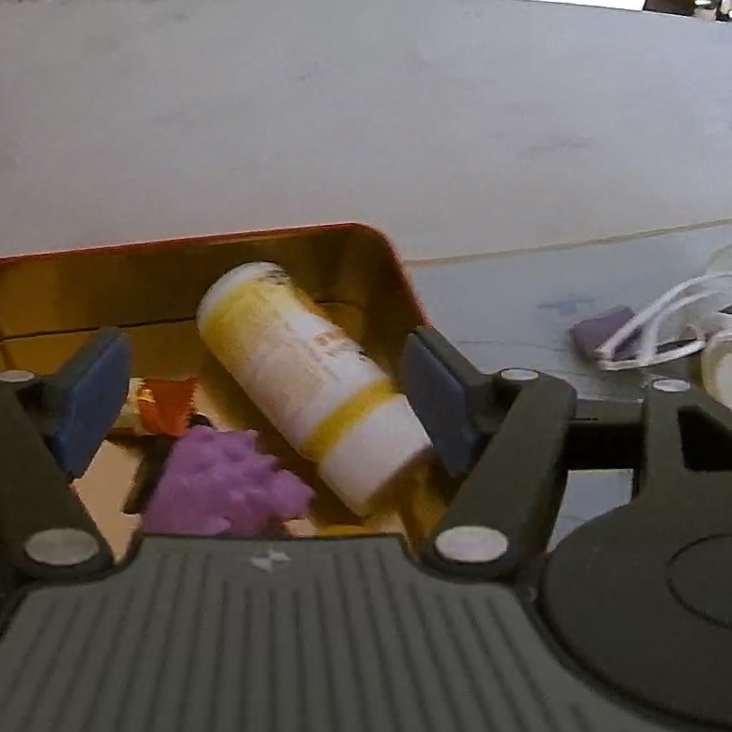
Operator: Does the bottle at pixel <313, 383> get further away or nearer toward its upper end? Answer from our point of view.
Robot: Further away.
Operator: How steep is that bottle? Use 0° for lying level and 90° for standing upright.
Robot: 1 degree.
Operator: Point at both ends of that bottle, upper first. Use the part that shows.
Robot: <218, 279> and <410, 484>
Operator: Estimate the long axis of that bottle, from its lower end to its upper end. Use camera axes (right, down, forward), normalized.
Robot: [-0.67, -0.68, 0.30]
